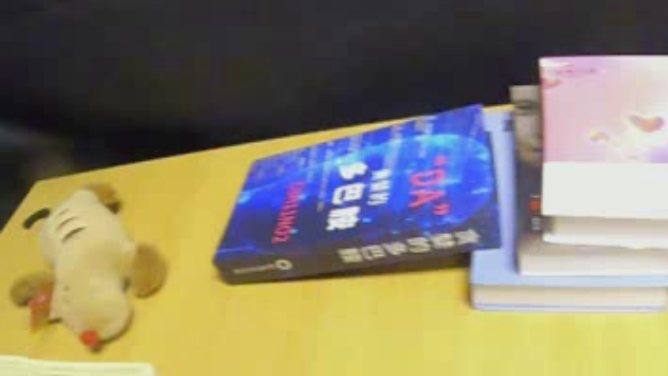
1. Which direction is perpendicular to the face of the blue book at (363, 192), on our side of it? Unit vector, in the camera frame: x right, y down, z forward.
x=-0.39, y=-0.74, z=-0.54
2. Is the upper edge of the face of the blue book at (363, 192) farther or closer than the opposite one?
Farther
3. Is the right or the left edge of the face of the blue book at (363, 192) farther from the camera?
Left
